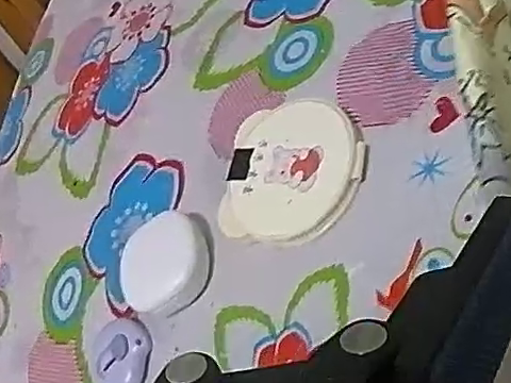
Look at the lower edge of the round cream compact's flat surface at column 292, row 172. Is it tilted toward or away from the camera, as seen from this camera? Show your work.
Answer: Normal (right, down, forward): (-0.58, -0.47, -0.67)
Result: toward
